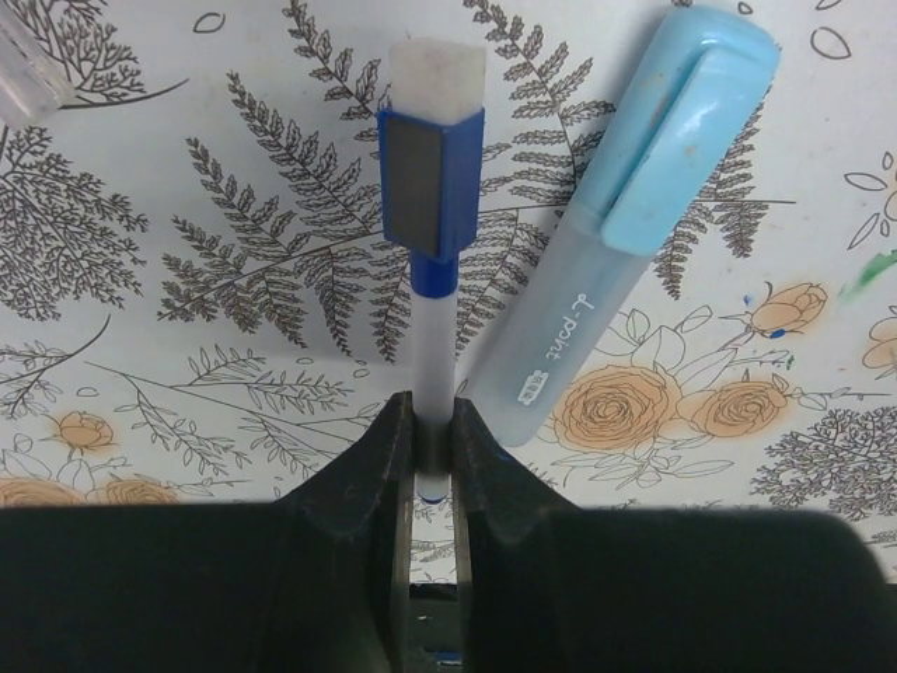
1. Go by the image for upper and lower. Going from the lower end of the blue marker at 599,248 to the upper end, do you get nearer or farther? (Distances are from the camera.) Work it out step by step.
Ends: upper 730,14; lower 493,437
Axis, lower to upper (right, down, forward): (0.26, -0.69, -0.67)
Result: nearer
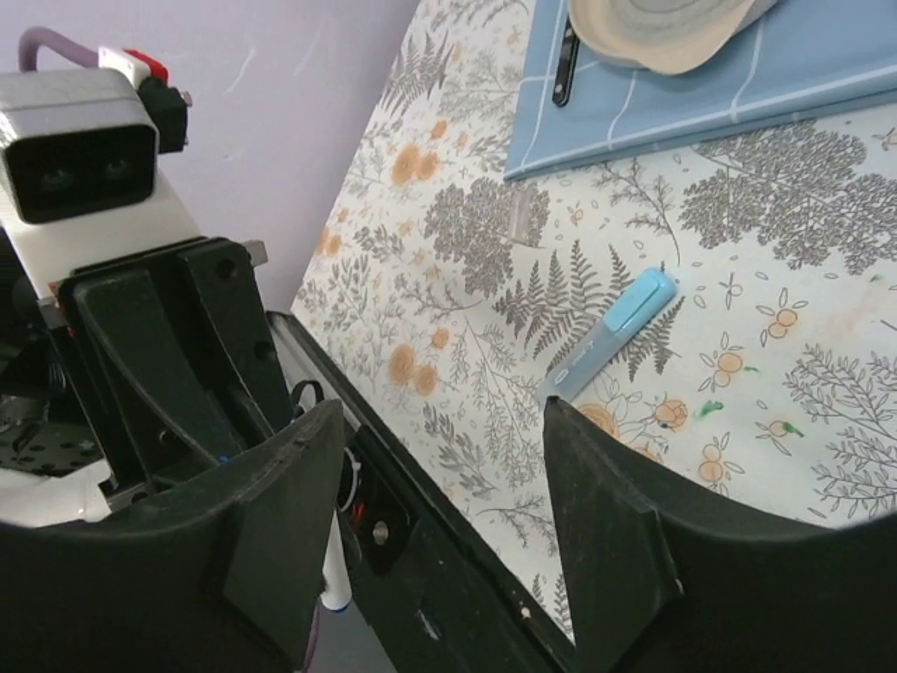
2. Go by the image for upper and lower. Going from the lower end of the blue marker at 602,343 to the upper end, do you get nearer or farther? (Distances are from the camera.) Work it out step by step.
Ends: upper 666,276; lower 540,406
Axis, lower to upper (right, down, forward): (0.52, -0.69, -0.51)
Result: nearer
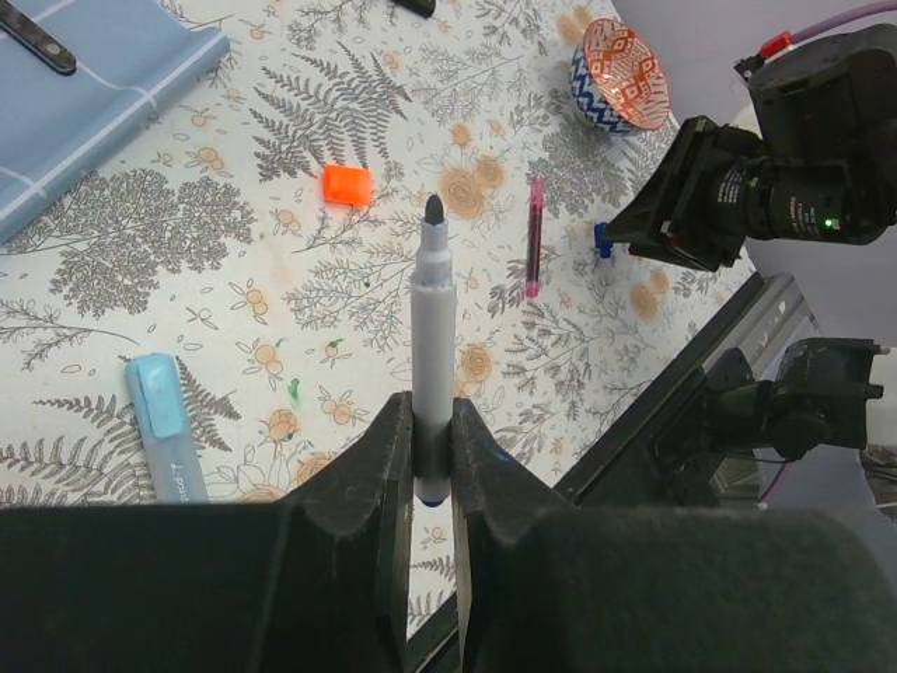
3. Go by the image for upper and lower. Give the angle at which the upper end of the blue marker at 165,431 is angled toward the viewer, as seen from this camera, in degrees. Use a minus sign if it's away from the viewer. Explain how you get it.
Ends: upper 149,354; lower 182,509
Axis, lower to upper (right, down, forward): (-0.23, -0.97, 0.04)
Result: 0
